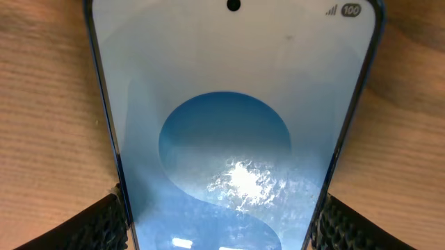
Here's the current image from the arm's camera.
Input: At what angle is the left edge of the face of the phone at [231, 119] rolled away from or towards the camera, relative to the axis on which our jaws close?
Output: away by 4 deg
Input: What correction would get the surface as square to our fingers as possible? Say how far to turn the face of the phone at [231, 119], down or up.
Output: turn it up by 2 deg
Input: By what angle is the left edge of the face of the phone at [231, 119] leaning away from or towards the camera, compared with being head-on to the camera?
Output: away by 2 deg
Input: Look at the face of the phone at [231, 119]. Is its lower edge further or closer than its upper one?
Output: further
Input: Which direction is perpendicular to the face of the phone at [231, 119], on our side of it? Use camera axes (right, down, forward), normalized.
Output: [-0.07, 0.46, -0.88]
